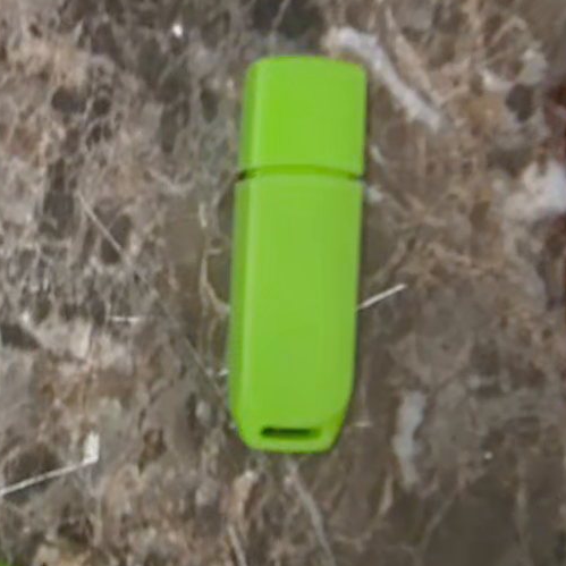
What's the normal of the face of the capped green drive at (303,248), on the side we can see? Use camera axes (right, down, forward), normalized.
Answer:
x=0.36, y=0.03, z=-0.93
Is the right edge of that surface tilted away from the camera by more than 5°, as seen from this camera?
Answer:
yep
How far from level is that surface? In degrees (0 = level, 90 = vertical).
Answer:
2°
